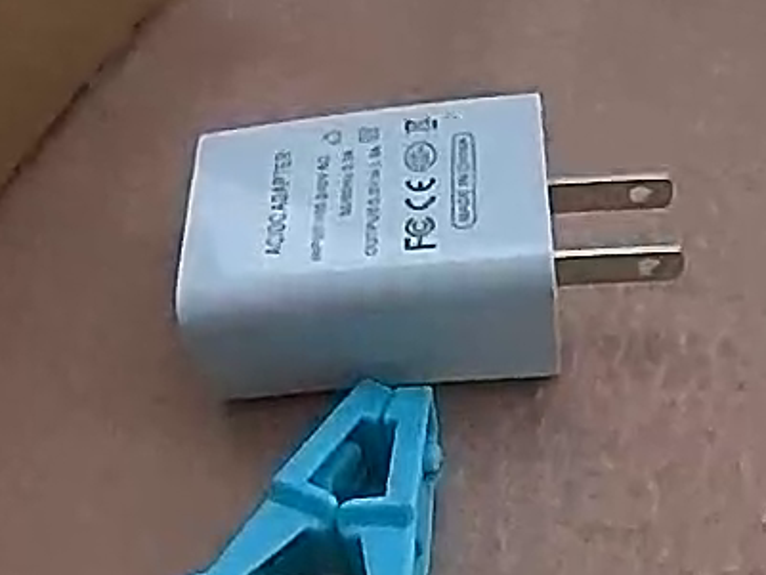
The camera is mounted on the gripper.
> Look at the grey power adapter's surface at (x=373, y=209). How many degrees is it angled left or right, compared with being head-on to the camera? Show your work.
Normal (right, down, forward): x=-0.15, y=-0.60, z=-0.79
Result: 12 degrees left
